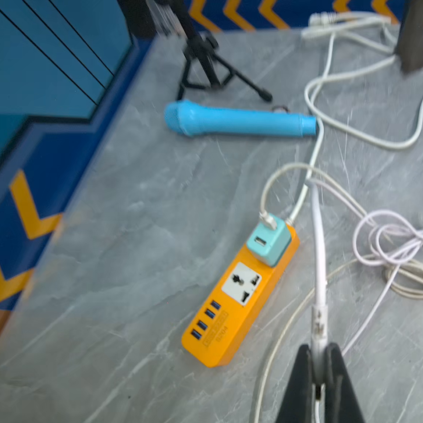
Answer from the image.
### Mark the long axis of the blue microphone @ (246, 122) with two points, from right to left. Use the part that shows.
(316, 128) and (164, 116)

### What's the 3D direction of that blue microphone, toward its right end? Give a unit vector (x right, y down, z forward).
x=0.90, y=0.08, z=-0.43

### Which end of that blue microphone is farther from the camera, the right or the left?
Left.

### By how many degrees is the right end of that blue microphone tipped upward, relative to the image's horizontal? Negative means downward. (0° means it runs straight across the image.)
-4

